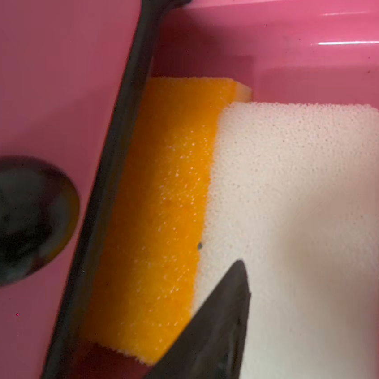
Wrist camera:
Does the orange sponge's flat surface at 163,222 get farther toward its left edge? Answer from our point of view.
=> Yep.
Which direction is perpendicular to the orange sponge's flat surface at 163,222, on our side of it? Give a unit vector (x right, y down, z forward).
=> (-0.62, 0.03, -0.78)
